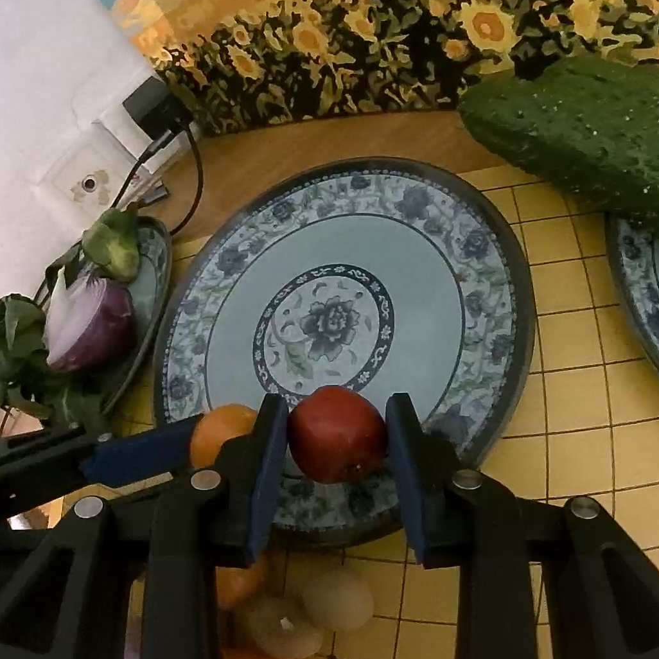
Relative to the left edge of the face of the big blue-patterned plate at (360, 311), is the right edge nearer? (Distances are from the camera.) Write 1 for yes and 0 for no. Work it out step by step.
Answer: Normal (right, down, forward): x=-0.45, y=-0.39, z=-0.80
Result: 1
